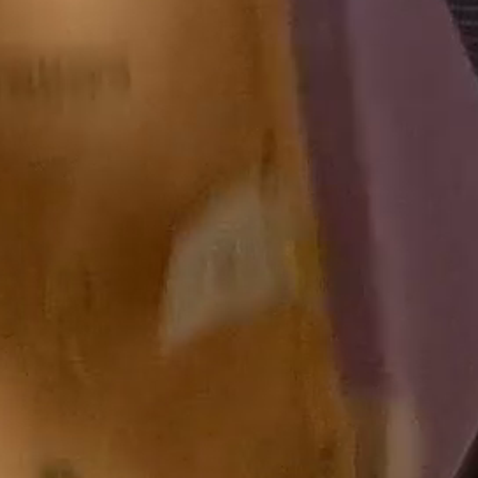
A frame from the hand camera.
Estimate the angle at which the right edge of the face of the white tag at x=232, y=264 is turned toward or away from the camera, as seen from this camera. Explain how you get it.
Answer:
Normal (right, down, forward): [-0.12, 0.09, -0.99]
Result: toward by 7 degrees
